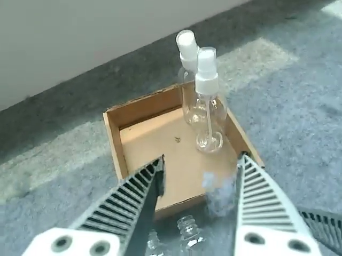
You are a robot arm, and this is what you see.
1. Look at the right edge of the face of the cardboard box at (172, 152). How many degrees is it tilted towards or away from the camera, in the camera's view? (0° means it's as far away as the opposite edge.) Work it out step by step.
Normal (right, down, forward): [-0.13, -0.55, -0.83]
Result: 8° towards the camera.
